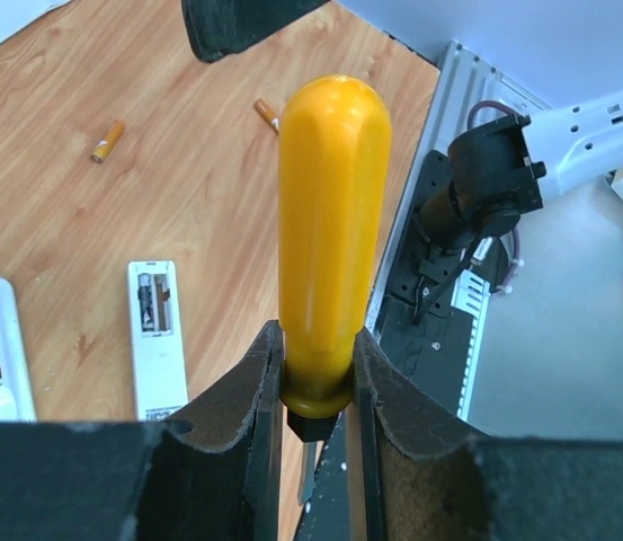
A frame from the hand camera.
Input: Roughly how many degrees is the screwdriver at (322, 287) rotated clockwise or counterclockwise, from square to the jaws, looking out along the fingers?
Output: clockwise by 2 degrees
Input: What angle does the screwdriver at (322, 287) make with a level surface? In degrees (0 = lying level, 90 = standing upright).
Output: 59 degrees
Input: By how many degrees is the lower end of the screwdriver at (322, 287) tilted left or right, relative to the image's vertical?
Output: left by 4 degrees
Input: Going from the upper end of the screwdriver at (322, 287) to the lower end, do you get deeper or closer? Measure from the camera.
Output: deeper
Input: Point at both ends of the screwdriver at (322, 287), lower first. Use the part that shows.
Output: (305, 503) and (338, 75)
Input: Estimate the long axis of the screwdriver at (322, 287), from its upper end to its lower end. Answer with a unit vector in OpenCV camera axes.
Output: x=-0.04, y=0.73, z=0.68
